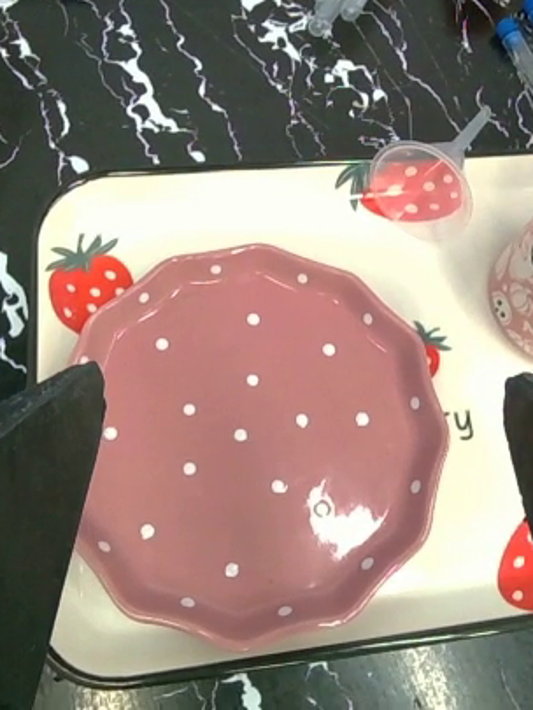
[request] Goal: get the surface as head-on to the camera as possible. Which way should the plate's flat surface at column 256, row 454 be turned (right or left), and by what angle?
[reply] turn it left by 2 degrees
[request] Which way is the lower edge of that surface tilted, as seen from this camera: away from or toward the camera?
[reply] toward the camera
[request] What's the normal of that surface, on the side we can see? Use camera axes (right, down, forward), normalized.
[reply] [0.05, -0.28, -0.96]
